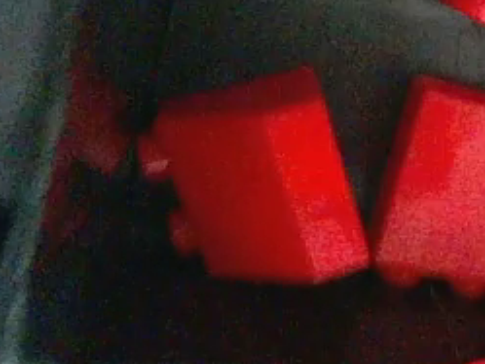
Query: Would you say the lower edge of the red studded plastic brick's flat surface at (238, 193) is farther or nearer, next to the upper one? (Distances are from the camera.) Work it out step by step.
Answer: Normal (right, down, forward): (-0.60, 0.40, -0.69)
Result: farther
